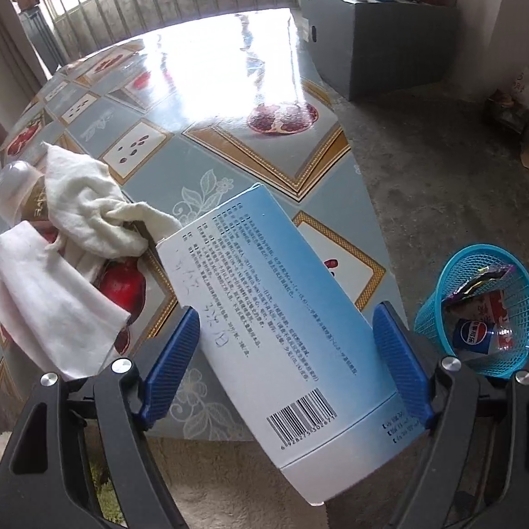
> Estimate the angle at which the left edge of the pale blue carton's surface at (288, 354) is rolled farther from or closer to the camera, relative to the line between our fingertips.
farther by 3°
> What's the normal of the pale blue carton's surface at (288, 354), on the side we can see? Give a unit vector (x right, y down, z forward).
x=-0.11, y=-0.40, z=-0.91
